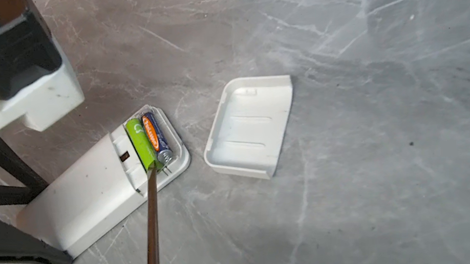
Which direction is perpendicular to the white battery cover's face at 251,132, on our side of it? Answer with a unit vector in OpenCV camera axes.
x=-0.28, y=-0.48, z=-0.83
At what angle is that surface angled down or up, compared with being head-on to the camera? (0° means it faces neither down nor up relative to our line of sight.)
29 degrees up.
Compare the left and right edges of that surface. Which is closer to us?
The right edge.
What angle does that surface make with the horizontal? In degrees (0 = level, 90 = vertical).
3 degrees.
